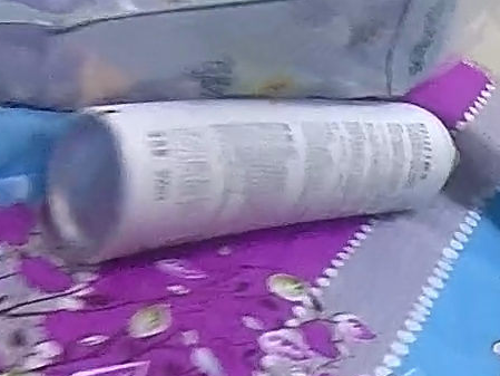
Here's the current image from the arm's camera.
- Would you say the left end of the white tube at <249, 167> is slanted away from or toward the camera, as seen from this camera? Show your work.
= Ends: left <46, 192>; right <455, 163>
Axis, right to left (right, down, forward): x=-0.74, y=0.04, z=-0.67
Result: toward the camera
